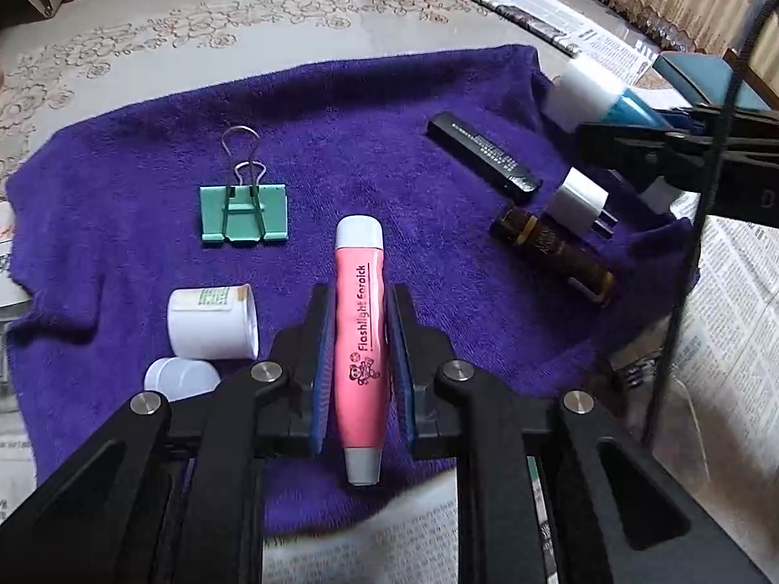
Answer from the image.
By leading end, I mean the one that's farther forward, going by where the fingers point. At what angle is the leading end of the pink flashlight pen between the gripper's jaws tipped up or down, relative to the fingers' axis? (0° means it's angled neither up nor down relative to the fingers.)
42 degrees up.
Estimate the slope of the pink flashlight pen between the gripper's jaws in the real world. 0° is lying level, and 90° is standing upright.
8 degrees.
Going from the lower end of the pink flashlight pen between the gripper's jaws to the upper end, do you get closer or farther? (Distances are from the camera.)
Farther.
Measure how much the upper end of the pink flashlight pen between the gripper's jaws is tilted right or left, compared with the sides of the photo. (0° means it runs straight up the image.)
2 degrees left.
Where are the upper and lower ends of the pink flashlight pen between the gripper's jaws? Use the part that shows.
(355, 214) and (365, 486)
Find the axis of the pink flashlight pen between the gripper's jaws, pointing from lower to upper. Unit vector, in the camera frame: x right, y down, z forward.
[-0.07, -0.95, 0.32]
